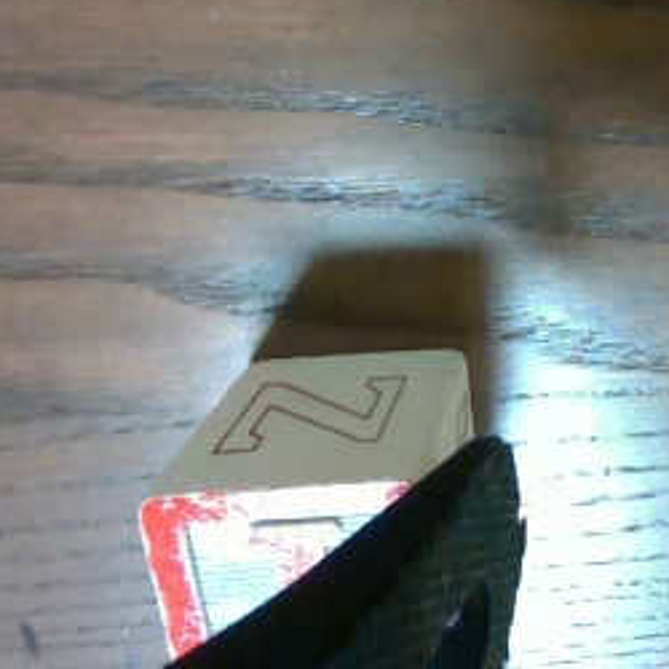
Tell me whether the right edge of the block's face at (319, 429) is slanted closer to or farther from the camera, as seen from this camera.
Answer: closer to the camera
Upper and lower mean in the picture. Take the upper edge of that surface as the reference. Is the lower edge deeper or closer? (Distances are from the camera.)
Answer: closer
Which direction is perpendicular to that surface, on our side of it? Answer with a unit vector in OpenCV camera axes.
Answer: [-0.19, -0.83, -0.52]
